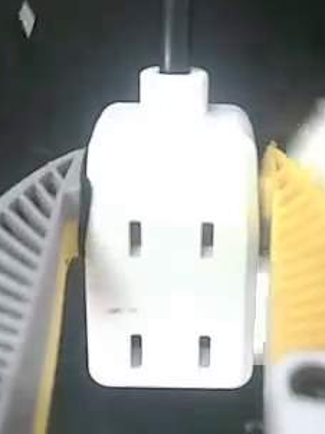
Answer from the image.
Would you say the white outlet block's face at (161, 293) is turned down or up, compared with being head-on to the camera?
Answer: Down.
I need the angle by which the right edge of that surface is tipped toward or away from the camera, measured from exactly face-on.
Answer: Toward by 7 degrees.
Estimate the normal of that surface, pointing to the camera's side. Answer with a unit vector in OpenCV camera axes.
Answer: [-0.10, 0.41, -0.90]
